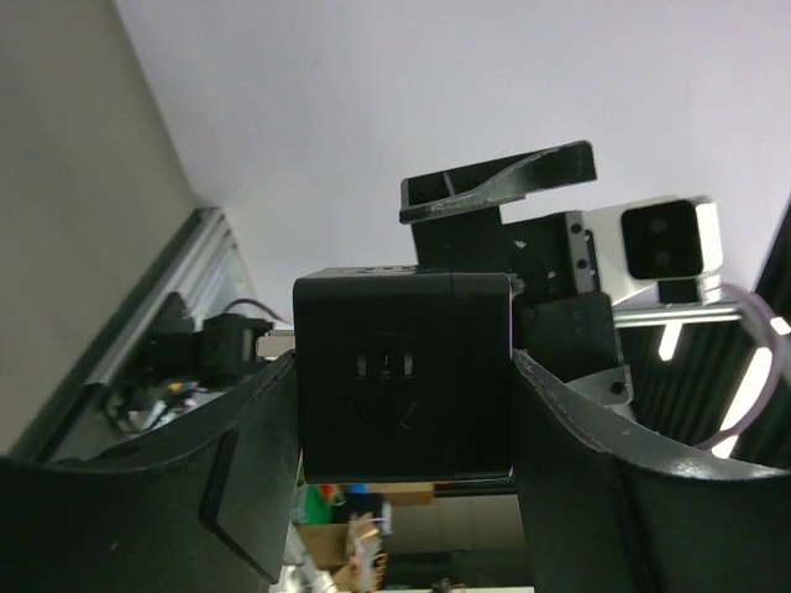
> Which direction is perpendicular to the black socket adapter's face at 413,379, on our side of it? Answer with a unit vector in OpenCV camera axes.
x=-0.05, y=0.09, z=-0.99
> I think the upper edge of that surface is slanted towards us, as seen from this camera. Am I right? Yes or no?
yes
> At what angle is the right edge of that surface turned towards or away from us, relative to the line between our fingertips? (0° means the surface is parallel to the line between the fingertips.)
1 degree towards
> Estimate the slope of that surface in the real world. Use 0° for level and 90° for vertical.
87 degrees
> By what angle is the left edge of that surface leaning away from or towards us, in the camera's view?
1 degree away
